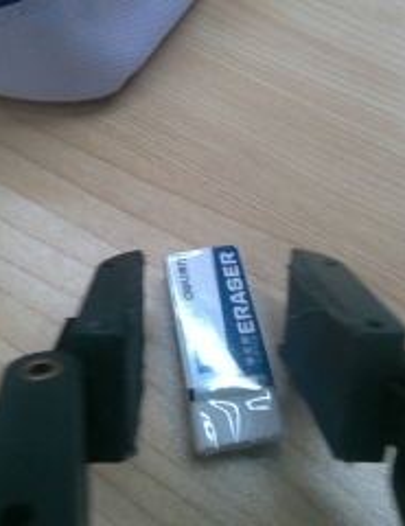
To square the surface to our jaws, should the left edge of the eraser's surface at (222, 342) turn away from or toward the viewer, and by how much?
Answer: turn it 2° toward the viewer
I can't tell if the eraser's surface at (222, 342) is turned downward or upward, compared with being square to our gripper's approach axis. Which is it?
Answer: up
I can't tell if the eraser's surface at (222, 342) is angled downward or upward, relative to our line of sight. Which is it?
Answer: up
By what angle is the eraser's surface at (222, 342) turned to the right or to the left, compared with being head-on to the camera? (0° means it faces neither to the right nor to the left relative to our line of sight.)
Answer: 4° right
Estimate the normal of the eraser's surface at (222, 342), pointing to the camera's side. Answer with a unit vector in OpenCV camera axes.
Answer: [0.03, -0.47, -0.88]
